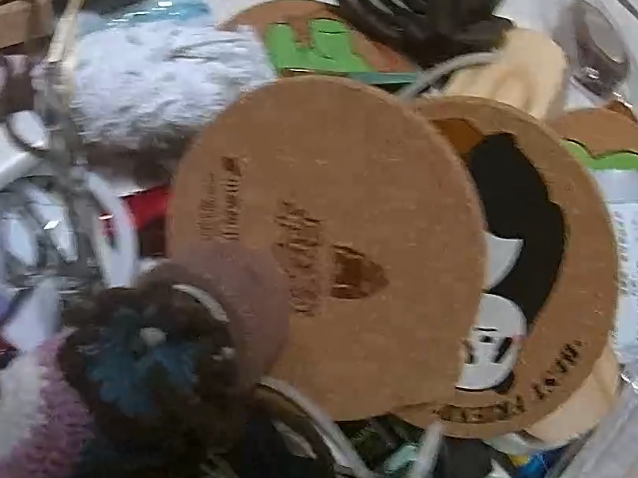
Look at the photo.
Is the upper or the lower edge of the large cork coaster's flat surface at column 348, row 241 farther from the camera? the lower edge
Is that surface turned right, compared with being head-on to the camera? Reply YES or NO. NO
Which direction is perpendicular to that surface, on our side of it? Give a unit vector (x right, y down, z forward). (-0.29, 0.15, -0.95)
